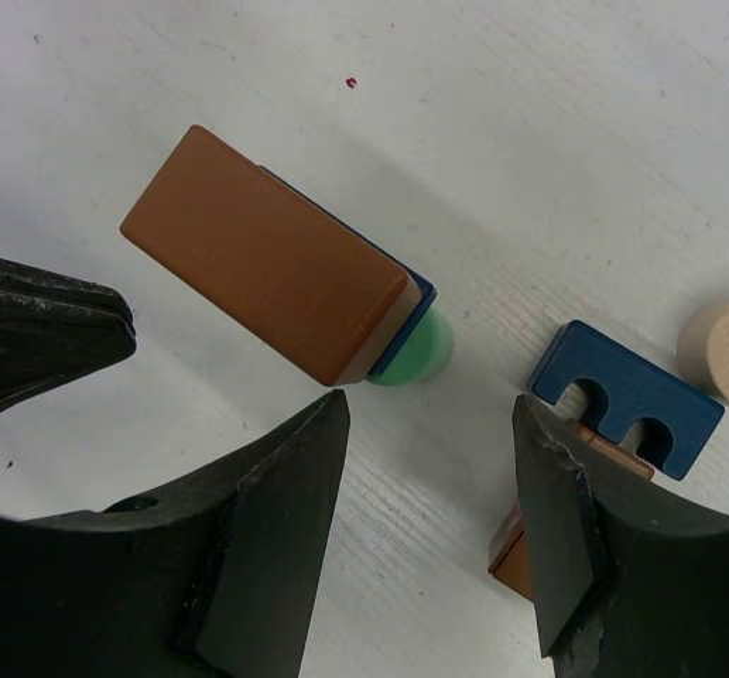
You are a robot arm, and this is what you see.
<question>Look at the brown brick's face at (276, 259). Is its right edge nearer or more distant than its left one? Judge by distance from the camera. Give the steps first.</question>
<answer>Normal (right, down, forward): [-0.20, -0.06, -0.98]
Result: nearer</answer>
